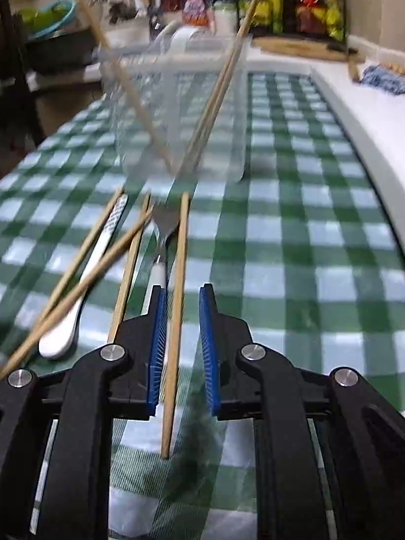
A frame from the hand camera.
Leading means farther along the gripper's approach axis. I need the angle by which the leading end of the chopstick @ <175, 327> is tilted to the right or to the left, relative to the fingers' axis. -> 4° right.
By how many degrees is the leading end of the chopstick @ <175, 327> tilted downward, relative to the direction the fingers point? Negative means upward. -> -26
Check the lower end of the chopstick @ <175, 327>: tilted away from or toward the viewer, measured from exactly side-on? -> Toward.
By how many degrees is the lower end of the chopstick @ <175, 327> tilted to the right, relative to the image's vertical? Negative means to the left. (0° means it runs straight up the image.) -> -5
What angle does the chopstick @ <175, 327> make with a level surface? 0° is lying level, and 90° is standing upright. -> 0°.
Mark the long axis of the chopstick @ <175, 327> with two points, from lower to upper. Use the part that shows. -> <164, 458> and <186, 192>
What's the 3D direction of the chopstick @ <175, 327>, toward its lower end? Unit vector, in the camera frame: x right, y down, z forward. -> [-0.01, 0.77, -0.64]
